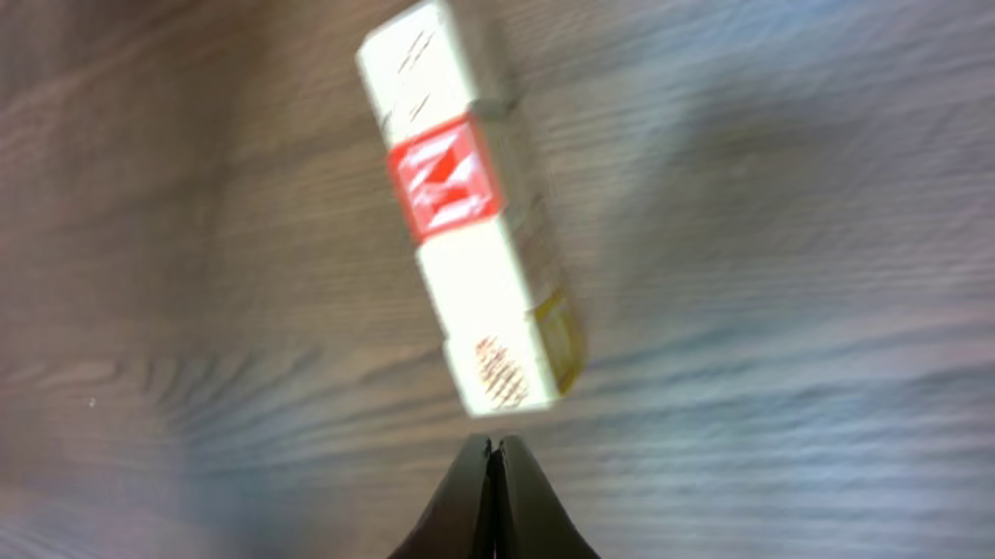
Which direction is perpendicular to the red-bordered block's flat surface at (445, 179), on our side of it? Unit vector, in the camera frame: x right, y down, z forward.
x=-0.42, y=0.28, z=-0.86
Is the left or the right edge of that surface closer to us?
right
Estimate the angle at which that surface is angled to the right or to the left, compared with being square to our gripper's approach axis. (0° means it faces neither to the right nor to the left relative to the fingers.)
25° left
